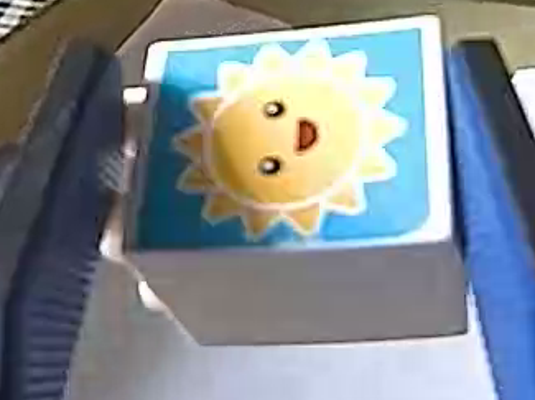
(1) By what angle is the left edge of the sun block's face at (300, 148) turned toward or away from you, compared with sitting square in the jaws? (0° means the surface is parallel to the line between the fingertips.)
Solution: 12 degrees away
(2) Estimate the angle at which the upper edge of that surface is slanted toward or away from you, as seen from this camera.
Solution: 28 degrees away
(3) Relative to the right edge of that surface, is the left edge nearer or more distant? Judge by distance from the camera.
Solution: More distant
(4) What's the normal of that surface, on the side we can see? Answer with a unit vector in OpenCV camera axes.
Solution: [-0.20, -0.42, -0.88]
